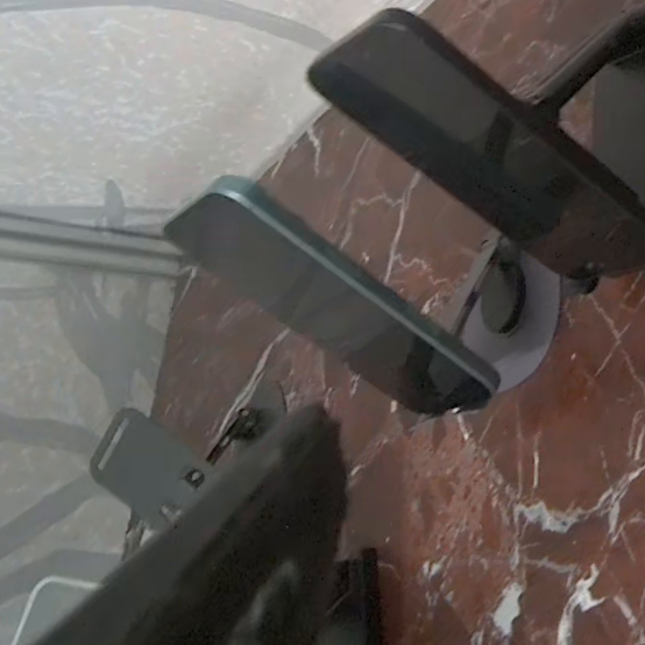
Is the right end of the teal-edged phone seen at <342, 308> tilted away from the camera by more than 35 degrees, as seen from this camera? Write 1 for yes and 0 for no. 0
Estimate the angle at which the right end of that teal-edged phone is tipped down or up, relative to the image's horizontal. 37 degrees down
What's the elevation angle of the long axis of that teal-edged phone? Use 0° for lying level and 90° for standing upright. 63 degrees
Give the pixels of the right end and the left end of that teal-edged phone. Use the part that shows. <484, 415> and <192, 195>
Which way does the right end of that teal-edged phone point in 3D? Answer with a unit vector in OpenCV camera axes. x=0.77, y=0.58, z=0.27
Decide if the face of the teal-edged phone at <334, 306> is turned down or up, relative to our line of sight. down
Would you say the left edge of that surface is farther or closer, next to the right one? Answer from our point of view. farther
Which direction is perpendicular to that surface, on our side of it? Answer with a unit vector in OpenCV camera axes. x=-0.47, y=0.80, z=-0.36
